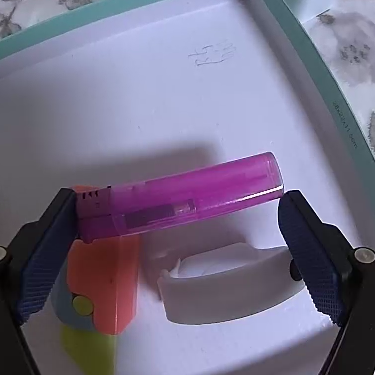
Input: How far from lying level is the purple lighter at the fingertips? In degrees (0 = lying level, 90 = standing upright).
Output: 2°
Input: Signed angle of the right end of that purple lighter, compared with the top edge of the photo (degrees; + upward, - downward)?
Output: 13
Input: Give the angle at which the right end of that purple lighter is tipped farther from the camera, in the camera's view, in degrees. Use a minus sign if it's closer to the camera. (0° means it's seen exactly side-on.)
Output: 2
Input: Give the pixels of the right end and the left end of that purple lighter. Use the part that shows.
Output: <280, 174> and <76, 220>
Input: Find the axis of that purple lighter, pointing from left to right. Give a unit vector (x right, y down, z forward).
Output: x=0.97, y=-0.23, z=0.06
